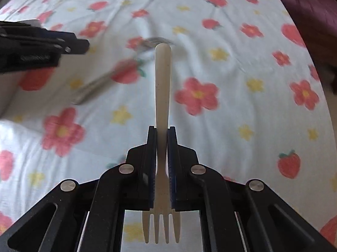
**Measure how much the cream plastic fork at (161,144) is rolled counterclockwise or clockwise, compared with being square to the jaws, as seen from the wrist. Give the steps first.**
Ends: upper (163,43); lower (159,243)
Axis, lower to upper (right, down, forward): [0.01, -0.98, 0.21]
Fingers: [-0.04, -0.45, 0.89]
Result: Clockwise by 1°

